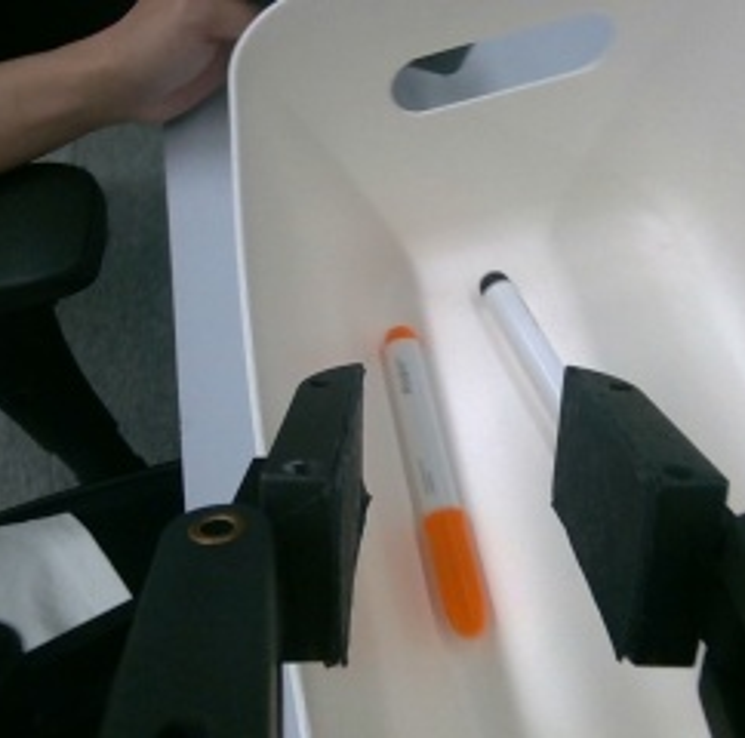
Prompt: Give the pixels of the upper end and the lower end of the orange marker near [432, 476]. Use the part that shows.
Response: [394, 327] and [472, 636]

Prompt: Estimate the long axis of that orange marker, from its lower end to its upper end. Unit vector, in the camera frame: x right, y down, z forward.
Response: (-0.19, -0.86, 0.46)

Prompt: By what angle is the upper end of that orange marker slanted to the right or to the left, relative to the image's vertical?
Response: 14 degrees to the left

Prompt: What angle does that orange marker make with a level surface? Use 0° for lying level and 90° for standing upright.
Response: 0 degrees

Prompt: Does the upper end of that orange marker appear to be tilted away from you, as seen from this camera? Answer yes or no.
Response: Yes

